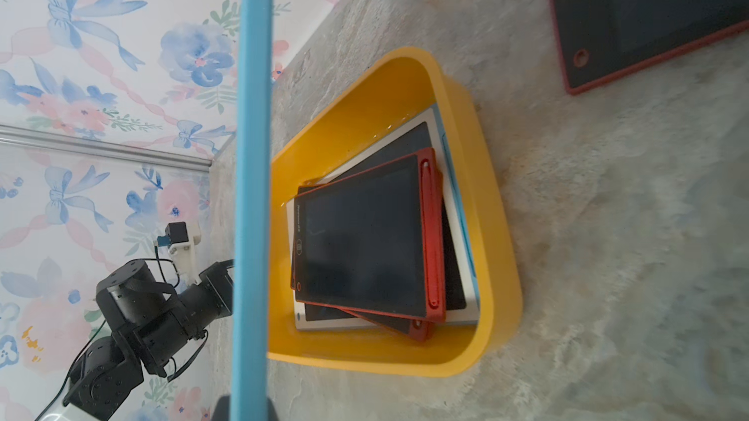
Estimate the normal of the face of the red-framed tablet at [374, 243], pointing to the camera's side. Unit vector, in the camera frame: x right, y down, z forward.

x=-0.70, y=-0.07, z=-0.71

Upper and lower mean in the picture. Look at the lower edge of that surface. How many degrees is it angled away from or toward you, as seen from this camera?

toward by 1 degree

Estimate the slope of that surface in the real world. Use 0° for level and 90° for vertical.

2 degrees

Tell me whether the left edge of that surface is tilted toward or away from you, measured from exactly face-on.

away

